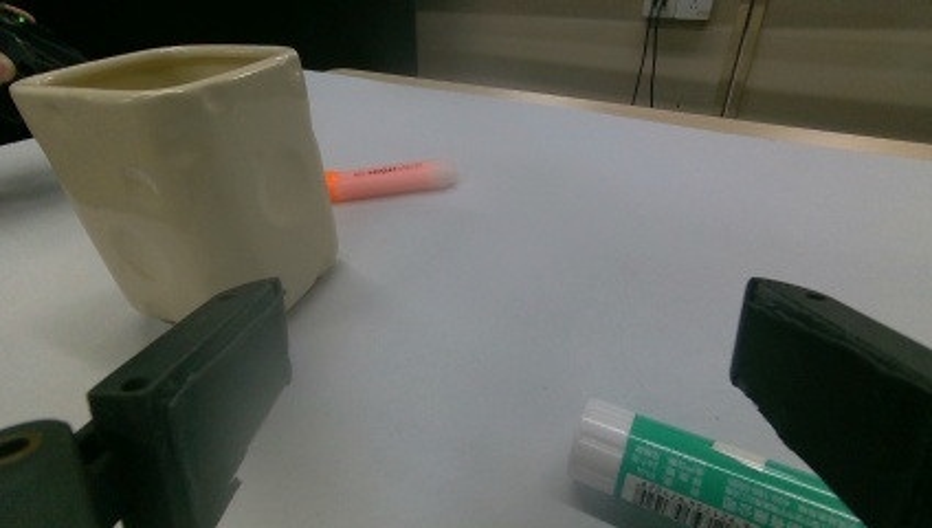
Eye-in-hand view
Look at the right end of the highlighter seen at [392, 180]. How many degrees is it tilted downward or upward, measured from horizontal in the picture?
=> 7 degrees up
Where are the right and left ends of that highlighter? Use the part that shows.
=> [455, 172] and [327, 189]
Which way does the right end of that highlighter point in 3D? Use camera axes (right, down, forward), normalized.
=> [0.98, -0.14, 0.12]
